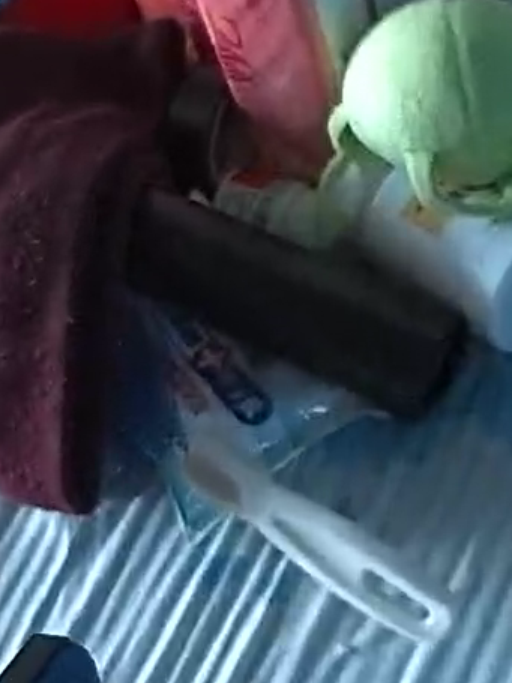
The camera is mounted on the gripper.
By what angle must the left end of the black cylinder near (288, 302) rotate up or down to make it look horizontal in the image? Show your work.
Ends: left (126, 225); right (450, 378)
Result: Turn it 25 degrees down
